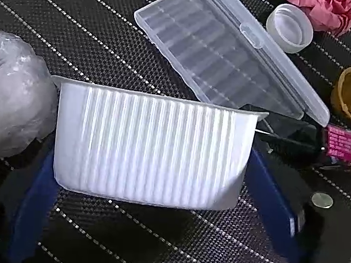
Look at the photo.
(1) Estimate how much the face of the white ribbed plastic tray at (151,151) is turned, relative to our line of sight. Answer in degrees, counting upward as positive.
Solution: -8
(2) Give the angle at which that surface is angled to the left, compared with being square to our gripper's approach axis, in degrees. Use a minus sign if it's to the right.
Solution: -3
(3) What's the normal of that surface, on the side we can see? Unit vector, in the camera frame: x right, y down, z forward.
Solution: x=0.14, y=0.07, z=-0.99
